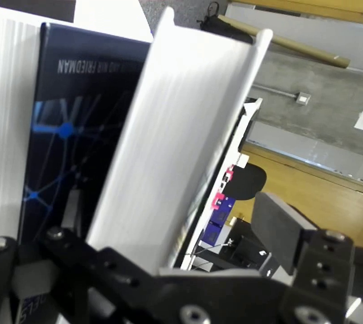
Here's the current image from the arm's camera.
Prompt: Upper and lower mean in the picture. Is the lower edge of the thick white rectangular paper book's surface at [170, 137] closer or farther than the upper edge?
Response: Farther

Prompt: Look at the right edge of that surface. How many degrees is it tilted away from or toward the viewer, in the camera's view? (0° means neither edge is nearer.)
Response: Away from the viewer by 7°

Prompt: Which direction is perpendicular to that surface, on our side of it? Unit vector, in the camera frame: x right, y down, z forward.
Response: (0.16, 0.28, -0.95)

